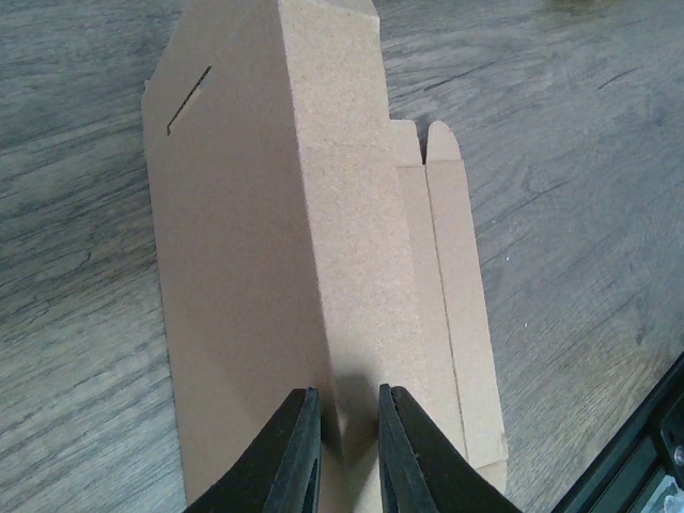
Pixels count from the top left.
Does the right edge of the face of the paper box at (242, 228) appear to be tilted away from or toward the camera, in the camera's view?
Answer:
Toward.
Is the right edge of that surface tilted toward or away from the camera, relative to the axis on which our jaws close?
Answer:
Toward.
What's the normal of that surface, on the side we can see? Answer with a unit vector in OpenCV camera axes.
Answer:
[-0.79, 0.08, -0.61]
